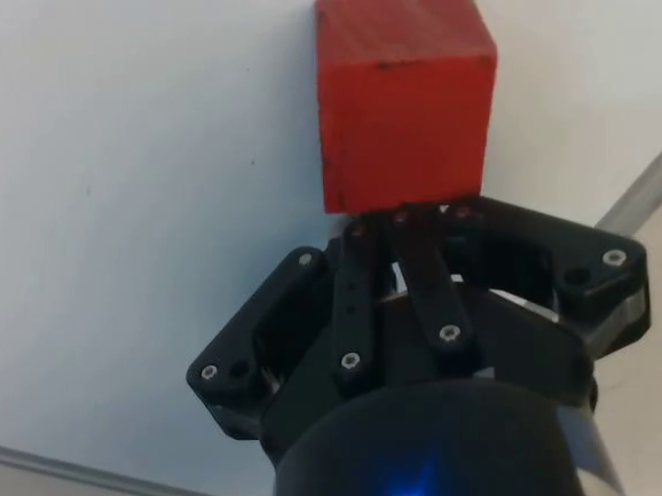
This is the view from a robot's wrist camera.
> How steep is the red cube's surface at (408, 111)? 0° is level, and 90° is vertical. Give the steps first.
Normal (right, down, forward): (0.03, 0.61, -0.79)
Up: (0.05, 0.63, -0.78)
Result: 1°
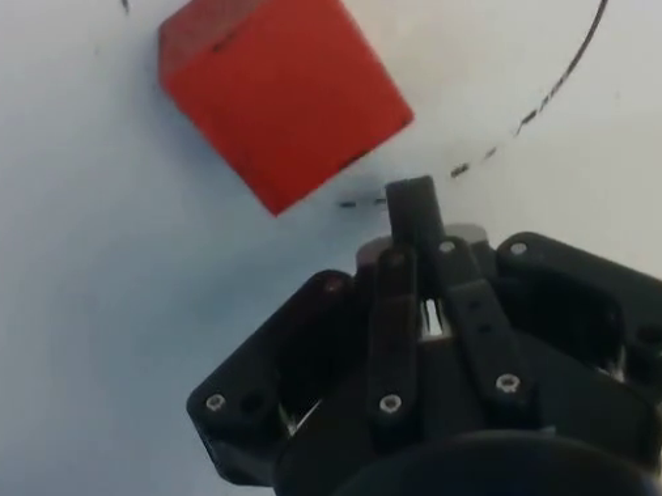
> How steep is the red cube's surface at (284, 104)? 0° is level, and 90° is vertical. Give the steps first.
Normal (right, down, forward): (0.17, 0.56, -0.81)
Up: (0.18, 0.54, -0.82)
Result: 1°
